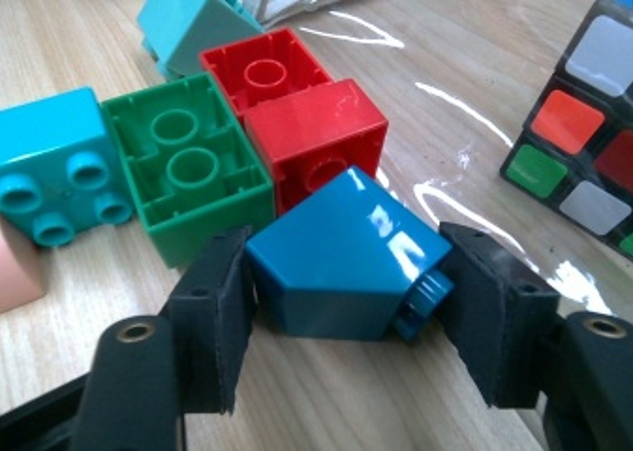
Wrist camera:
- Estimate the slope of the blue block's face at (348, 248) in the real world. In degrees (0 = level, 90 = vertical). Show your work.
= Normal (right, down, forward): [0.04, -0.55, -0.83]
Up: [0.03, -0.52, -0.85]
Result: 2 degrees
